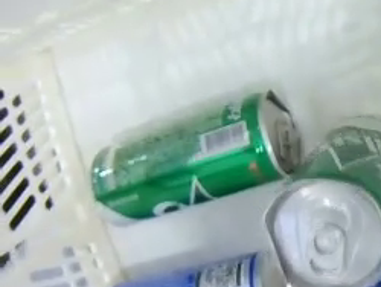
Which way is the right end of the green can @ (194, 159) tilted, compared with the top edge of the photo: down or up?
Up
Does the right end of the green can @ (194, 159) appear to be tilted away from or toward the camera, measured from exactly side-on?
Toward
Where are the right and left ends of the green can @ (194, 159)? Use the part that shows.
(296, 125) and (94, 196)
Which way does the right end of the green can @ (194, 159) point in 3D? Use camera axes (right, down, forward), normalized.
x=0.83, y=-0.28, z=-0.48
